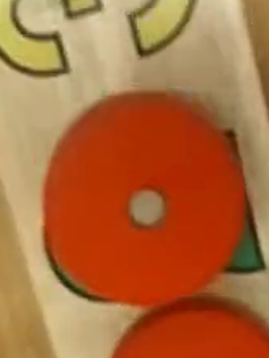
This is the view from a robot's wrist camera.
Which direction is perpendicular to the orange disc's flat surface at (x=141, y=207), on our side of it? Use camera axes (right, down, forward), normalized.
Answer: [0.00, 0.11, -0.99]
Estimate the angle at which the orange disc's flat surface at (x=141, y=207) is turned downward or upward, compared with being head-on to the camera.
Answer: 8 deg down
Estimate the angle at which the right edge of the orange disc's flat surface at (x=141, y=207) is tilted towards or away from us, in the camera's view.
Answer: 0 deg
